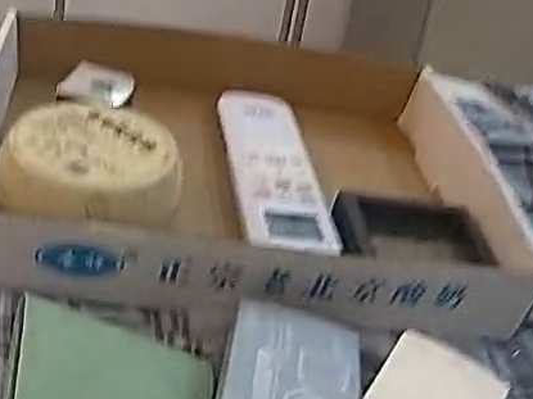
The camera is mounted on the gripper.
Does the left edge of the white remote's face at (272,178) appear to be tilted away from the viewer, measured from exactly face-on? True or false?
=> false
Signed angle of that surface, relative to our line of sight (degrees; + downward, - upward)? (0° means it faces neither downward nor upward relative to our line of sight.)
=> -59
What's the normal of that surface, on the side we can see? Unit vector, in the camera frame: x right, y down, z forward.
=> x=0.22, y=-0.82, z=-0.53
